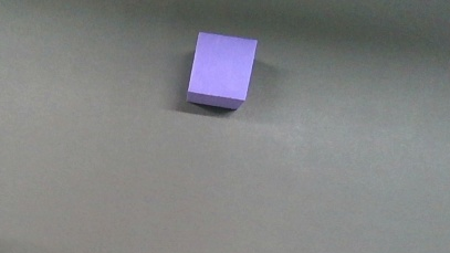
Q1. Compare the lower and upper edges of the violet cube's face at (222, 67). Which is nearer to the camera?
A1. Lower

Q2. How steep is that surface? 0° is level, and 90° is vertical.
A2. 1°

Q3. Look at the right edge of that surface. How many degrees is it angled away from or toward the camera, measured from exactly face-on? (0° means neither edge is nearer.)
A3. Away by 5°

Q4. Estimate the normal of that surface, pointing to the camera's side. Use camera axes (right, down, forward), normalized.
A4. (0.10, -0.14, -0.99)

